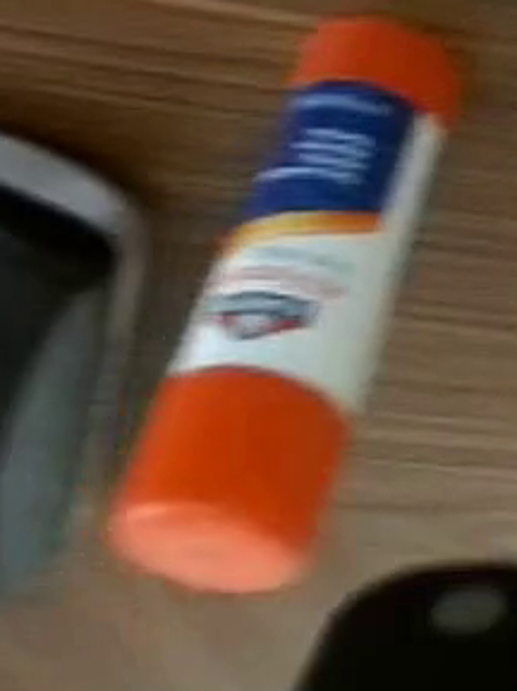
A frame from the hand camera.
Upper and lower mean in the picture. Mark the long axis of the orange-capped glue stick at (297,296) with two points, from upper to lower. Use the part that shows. (399,24) and (188,586)
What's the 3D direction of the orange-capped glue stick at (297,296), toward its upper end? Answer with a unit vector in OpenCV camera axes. [0.28, -0.84, 0.46]
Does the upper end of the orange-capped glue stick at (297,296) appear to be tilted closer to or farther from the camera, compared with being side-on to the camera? Farther.
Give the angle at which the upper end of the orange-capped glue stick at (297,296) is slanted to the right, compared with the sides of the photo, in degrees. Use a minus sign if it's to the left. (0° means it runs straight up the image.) 21
